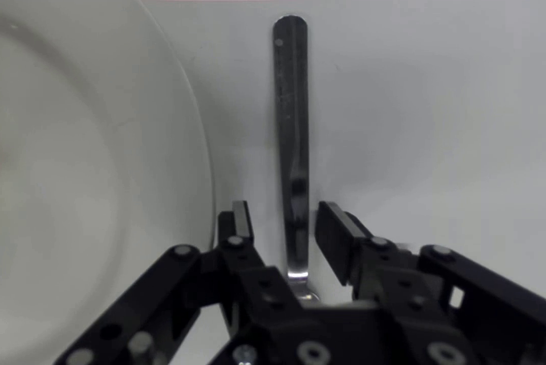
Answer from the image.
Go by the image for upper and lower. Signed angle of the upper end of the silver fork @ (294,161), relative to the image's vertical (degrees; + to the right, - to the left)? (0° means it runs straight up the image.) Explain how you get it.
Ends: upper (288,15); lower (299,302)
Result: -2

